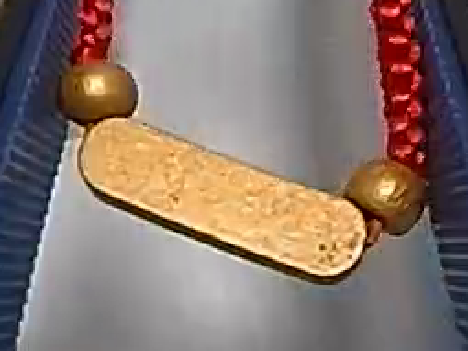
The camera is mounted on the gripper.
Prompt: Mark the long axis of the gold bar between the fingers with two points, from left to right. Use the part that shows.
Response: (x=77, y=143) and (x=368, y=260)

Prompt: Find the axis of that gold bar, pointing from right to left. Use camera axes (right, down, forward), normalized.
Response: (-0.92, -0.38, 0.07)

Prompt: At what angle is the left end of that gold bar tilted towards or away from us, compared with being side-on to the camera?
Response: 4° away

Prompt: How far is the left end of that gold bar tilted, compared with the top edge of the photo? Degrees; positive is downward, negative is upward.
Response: -22

